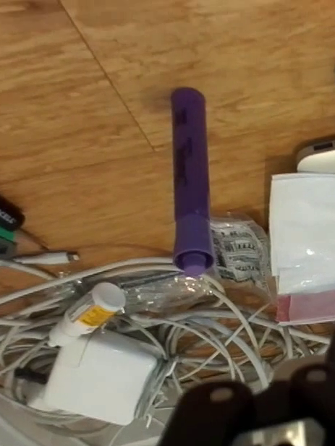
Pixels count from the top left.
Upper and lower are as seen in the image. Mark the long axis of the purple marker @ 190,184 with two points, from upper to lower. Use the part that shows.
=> 188,87 and 193,276
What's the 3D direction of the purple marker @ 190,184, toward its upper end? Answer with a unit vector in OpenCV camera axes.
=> x=0.02, y=-0.78, z=0.63
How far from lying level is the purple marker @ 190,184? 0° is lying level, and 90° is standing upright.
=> 88°.
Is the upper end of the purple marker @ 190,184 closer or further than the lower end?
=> Further.
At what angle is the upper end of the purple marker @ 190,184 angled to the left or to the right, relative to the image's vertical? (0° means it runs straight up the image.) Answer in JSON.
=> {"direction": "left", "degrees": 1}
